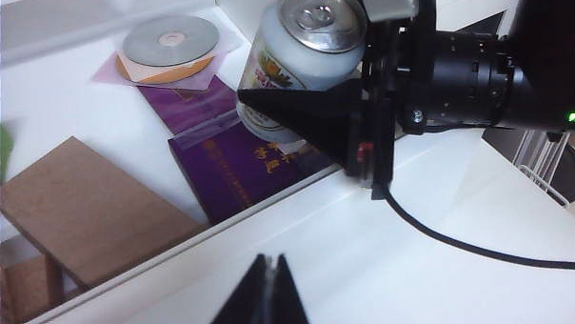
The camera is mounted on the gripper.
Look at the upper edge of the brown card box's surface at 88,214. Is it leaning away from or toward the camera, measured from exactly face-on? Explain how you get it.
Normal (right, down, forward): x=-0.01, y=-0.62, z=-0.79
Result: Away
